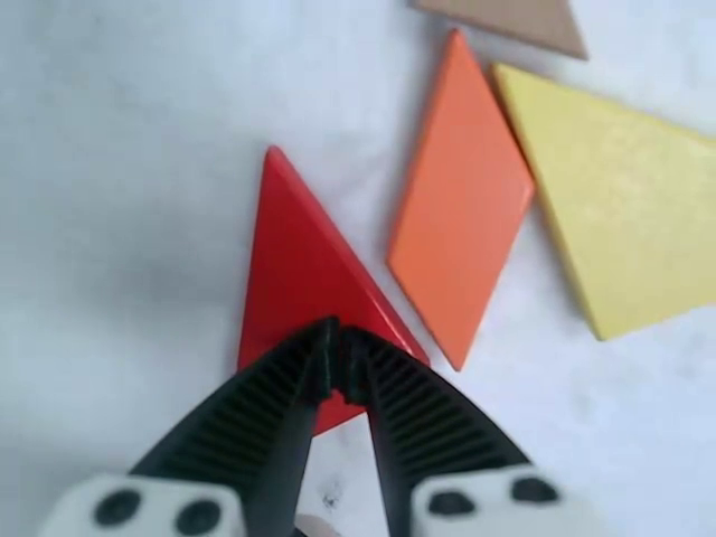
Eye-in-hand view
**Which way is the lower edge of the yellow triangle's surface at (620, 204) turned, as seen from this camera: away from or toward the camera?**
away from the camera

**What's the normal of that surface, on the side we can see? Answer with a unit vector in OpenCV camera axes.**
(-0.05, 0.42, -0.91)

